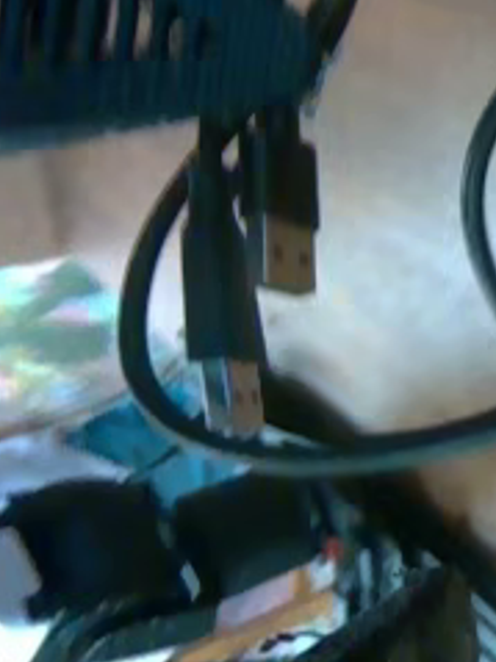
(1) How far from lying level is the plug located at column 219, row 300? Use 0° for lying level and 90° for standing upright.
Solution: 11°.
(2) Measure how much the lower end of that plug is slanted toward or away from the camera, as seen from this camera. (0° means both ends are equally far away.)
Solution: 10° toward the camera.
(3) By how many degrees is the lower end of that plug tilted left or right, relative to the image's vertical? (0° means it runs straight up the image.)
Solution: 7° right.
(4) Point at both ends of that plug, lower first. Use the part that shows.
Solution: column 236, row 438 and column 204, row 159
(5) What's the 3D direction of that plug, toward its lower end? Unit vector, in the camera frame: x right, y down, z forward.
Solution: (0.11, 0.98, -0.15)
